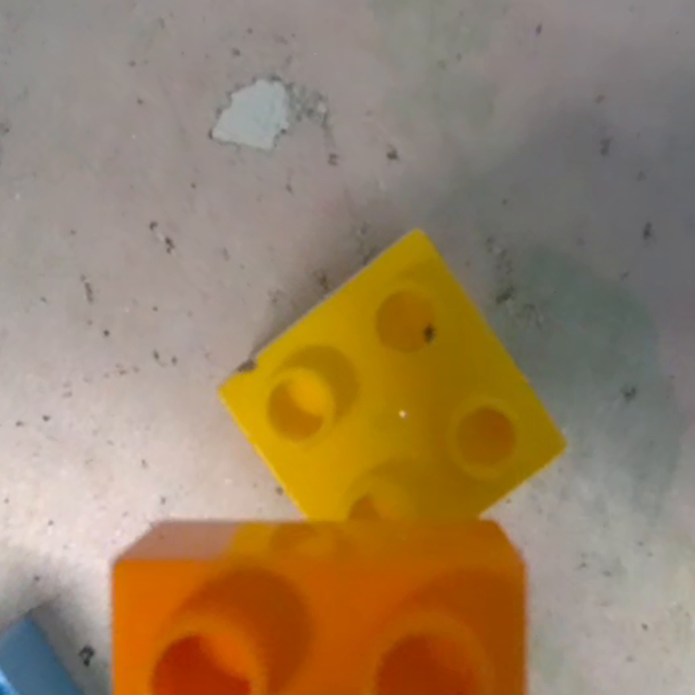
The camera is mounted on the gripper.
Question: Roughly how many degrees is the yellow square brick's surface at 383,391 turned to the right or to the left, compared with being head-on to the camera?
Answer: 4° to the right.

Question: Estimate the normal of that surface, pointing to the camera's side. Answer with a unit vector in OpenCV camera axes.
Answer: [0.04, 0.05, -1.00]

